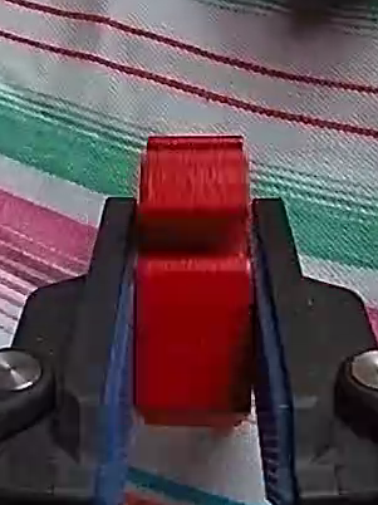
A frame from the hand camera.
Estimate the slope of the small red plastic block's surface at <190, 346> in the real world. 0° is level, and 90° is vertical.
14°.
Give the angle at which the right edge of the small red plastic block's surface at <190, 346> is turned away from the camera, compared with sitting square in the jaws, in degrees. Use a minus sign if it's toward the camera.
-3
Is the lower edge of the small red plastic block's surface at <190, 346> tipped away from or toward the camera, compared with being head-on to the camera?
Away.
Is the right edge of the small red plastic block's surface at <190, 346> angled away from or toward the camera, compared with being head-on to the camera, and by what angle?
3° toward.
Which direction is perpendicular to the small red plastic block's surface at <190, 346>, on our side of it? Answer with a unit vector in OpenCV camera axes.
(-0.05, 0.10, -0.99)
